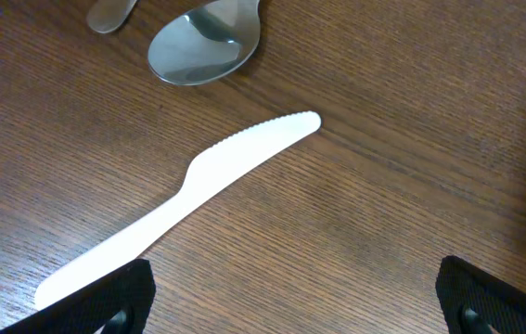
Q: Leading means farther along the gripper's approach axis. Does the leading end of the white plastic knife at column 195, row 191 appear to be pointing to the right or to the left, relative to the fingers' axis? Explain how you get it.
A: Ends: right column 311, row 105; left column 36, row 308
Axis, left to right (right, down, forward): x=0.80, y=-0.59, z=-0.07
Fingers: x=0.11, y=-0.44, z=0.89
Result: right
